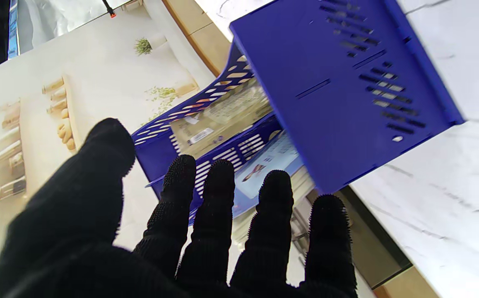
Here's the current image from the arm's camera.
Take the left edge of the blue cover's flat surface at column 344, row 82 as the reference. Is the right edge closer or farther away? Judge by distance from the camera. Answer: farther away
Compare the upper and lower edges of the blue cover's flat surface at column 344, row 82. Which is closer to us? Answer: the lower edge
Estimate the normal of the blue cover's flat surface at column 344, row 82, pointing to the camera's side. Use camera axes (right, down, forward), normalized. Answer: (0.13, -0.08, -0.99)
